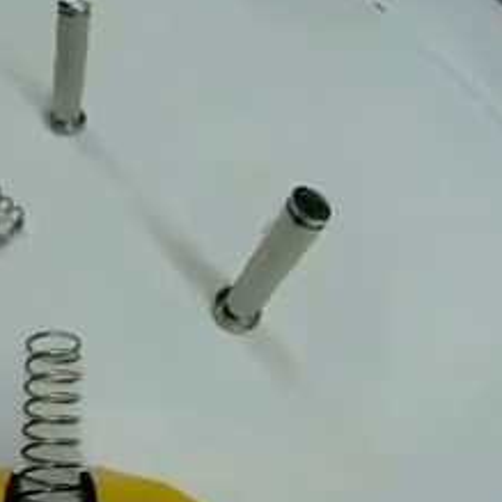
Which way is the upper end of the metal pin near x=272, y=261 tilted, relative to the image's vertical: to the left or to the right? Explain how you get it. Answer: Ends: upper x=318, y=192; lower x=223, y=328
Result: right
